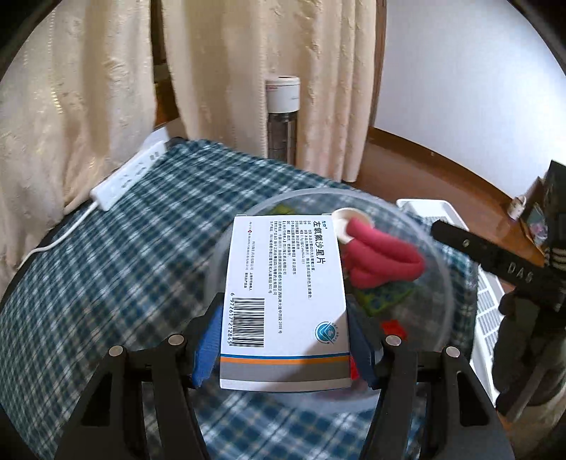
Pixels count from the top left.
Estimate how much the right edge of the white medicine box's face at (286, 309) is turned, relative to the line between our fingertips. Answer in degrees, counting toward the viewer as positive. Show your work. Normal (right, down, forward): [-0.01, -0.60, -0.80]
Line between the fingertips: [1.00, 0.01, 0.01]
Result: 1
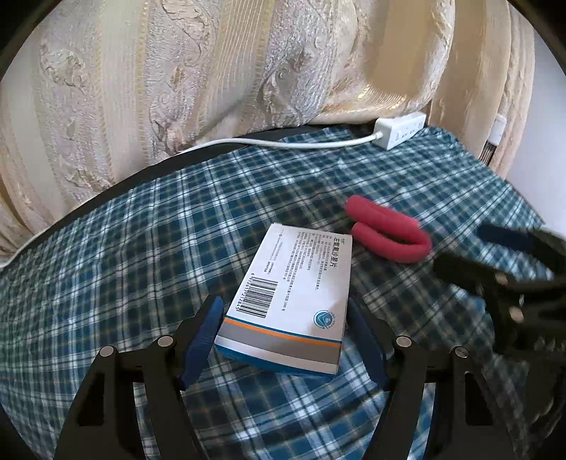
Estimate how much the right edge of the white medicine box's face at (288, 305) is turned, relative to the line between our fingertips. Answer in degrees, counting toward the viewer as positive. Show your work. Normal (right, down, forward): [-0.02, -0.76, -0.65]
Line between the fingertips: [1.00, 0.01, 0.01]
Result: 2
